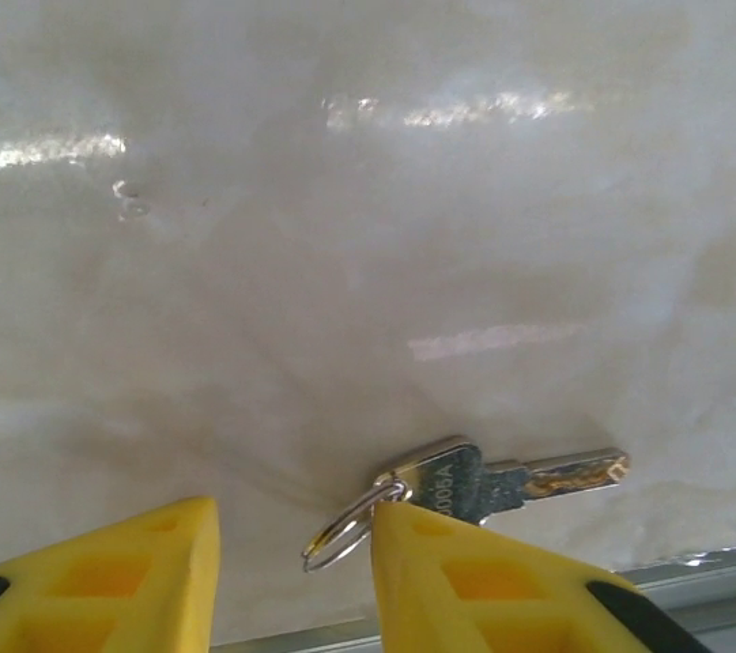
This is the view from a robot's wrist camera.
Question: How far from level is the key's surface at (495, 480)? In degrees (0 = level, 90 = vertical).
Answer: 3°

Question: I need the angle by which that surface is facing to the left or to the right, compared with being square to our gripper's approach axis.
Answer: 9° to the right

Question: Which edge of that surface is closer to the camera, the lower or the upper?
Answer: The upper edge

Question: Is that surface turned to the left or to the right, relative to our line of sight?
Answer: To the right

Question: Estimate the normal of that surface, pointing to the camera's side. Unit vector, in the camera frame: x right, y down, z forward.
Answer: (0.27, 0.27, -0.92)

